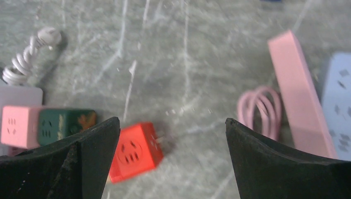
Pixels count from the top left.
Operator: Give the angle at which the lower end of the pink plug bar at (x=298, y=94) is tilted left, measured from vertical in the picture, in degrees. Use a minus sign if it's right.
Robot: -15
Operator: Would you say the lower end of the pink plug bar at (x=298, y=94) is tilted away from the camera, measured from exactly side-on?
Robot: No
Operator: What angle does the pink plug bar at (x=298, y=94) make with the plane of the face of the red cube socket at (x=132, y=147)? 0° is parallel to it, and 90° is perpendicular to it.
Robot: 9 deg
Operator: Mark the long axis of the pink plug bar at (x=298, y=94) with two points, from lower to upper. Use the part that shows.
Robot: (x=315, y=159) and (x=282, y=33)
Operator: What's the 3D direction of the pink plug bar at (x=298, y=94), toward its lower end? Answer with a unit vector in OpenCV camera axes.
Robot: [0.08, 0.96, -0.26]
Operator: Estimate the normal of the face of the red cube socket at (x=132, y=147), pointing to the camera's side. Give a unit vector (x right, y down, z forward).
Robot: [-0.15, -0.10, -0.98]
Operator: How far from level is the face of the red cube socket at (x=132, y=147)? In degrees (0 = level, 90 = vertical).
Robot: 7 deg
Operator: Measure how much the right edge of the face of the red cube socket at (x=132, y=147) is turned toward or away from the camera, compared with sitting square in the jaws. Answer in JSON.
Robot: {"direction": "toward", "degrees": 7}
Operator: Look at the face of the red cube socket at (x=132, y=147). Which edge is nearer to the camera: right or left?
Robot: The right edge
